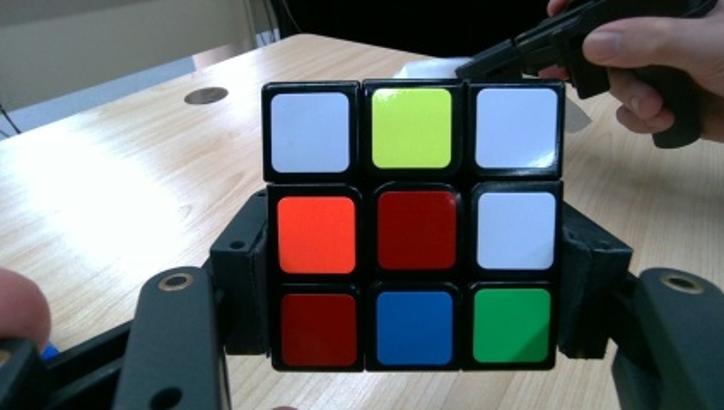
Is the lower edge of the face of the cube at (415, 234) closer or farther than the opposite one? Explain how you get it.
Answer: Normal (right, down, forward): [-0.04, 0.09, -1.00]
Result: Farther
